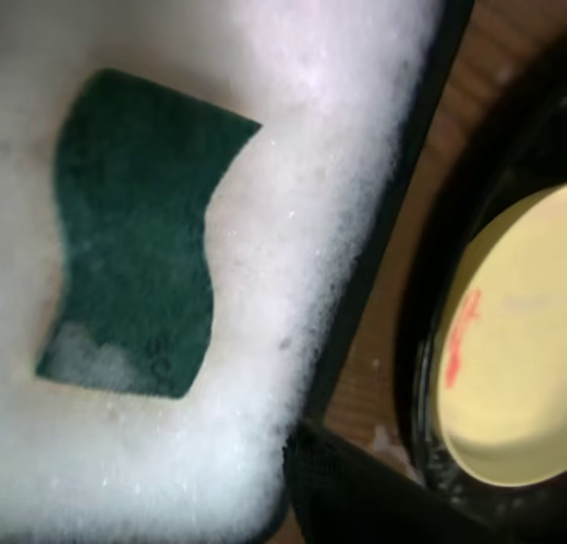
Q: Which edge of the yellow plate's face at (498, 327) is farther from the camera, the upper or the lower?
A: the lower edge
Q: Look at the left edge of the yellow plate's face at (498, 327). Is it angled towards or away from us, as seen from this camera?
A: towards us
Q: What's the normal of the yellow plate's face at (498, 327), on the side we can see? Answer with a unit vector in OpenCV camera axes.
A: [0.60, 0.27, -0.76]
